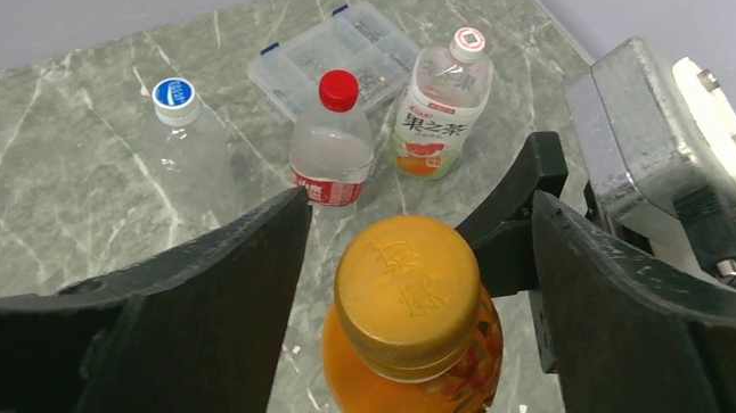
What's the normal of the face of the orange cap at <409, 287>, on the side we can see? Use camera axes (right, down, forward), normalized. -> x=-0.07, y=-0.44, z=-0.89
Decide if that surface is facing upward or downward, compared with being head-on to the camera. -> upward
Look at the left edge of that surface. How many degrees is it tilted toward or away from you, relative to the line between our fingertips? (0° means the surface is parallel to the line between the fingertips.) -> toward me by 3 degrees
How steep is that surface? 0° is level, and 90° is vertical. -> 11 degrees
